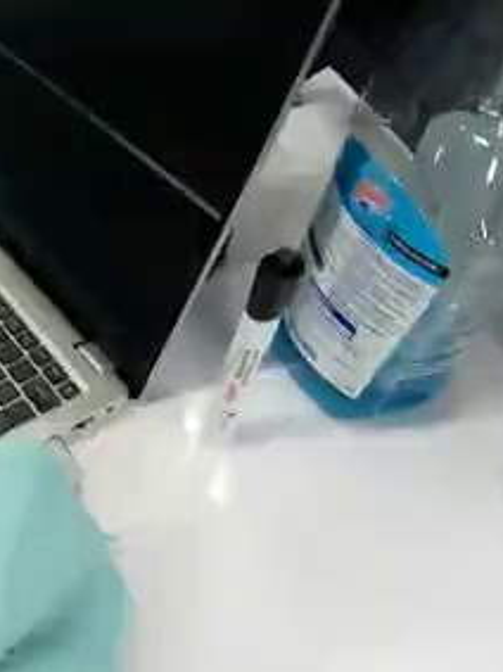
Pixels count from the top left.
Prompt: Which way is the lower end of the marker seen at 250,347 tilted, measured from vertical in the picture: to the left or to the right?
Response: left

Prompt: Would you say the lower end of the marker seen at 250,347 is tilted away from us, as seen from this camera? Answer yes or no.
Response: yes

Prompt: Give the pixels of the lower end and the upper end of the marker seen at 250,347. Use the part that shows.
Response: 215,434 and 288,249

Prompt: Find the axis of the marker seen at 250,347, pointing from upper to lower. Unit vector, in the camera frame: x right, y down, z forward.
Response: (-0.22, 0.73, 0.65)

